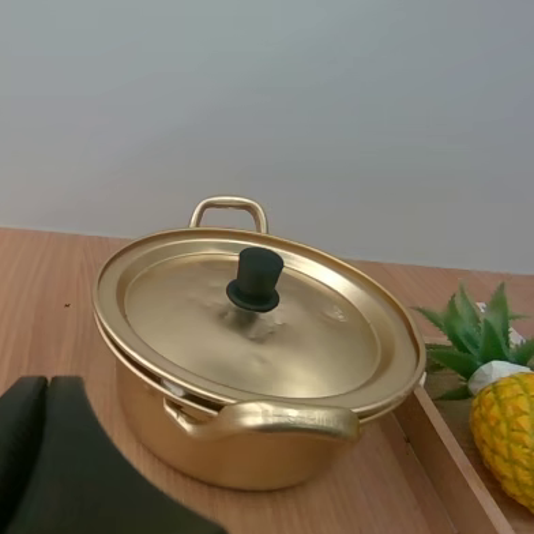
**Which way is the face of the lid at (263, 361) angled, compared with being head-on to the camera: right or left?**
right

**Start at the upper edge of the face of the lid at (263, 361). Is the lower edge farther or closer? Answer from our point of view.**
closer

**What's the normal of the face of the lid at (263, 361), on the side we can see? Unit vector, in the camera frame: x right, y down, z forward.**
(0.21, -0.87, -0.45)

